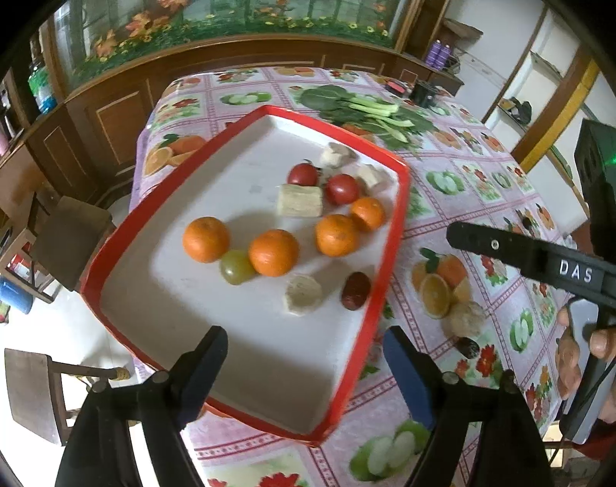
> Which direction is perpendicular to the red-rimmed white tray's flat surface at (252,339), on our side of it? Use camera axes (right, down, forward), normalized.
x=0.22, y=-0.51, z=-0.83
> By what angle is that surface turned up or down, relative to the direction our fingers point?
41° up
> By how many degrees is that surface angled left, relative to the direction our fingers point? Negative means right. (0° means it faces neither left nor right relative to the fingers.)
-14
